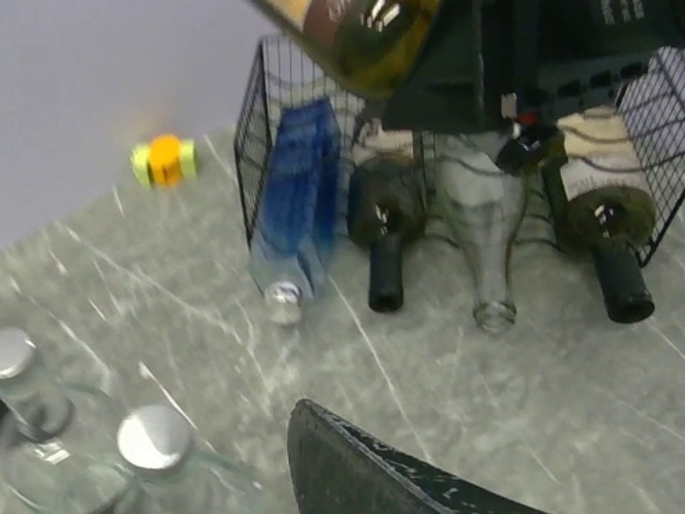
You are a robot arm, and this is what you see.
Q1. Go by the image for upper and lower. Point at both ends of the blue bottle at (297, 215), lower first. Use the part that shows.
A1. (280, 324) and (316, 98)

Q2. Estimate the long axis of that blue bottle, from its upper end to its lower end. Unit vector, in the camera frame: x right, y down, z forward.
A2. x=-0.06, y=0.75, z=-0.66

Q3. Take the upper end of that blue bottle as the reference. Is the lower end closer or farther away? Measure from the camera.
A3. Closer.

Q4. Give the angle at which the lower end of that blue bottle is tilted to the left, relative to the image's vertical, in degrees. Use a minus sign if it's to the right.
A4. 9

